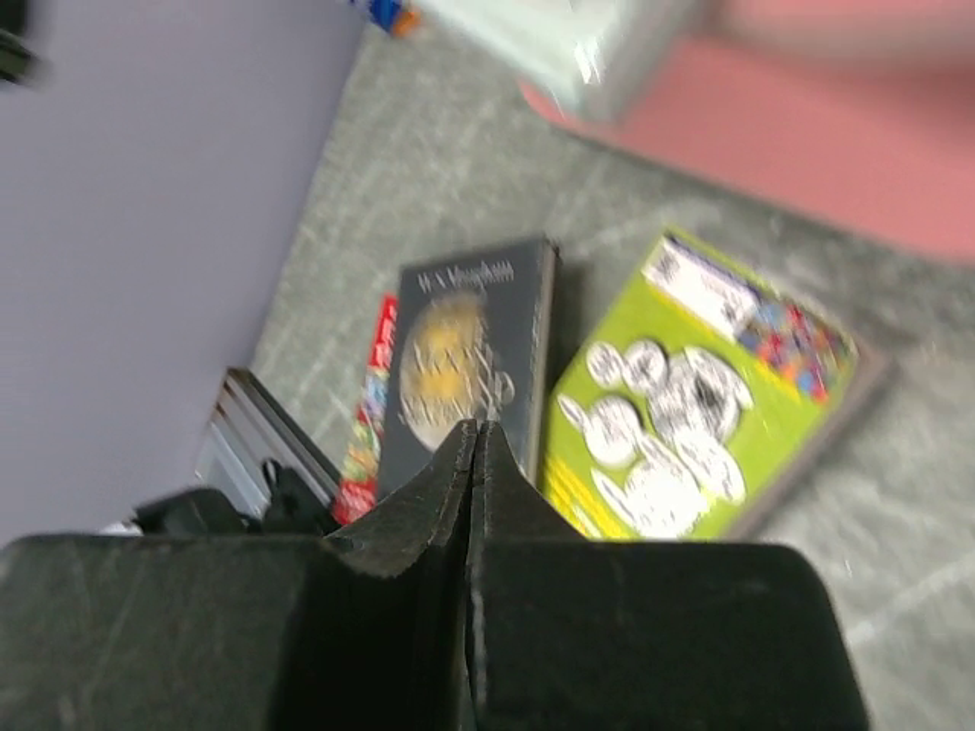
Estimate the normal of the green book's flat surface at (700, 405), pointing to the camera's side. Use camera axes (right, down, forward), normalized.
(-0.73, -0.16, -0.66)
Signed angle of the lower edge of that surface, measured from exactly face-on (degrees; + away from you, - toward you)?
-7
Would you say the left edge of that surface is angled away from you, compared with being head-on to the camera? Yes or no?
yes
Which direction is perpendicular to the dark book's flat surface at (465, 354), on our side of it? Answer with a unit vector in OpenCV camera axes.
(-0.70, -0.16, -0.70)
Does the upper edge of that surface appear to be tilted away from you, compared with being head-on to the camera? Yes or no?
yes
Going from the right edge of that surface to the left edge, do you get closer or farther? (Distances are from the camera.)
farther
